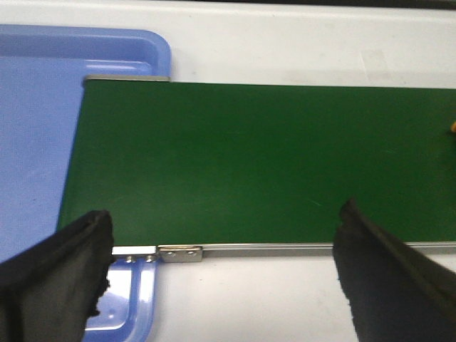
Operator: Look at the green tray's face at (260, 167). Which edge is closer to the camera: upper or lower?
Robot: The lower edge.
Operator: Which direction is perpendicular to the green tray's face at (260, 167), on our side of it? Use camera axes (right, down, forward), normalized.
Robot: (0.07, -0.36, -0.93)
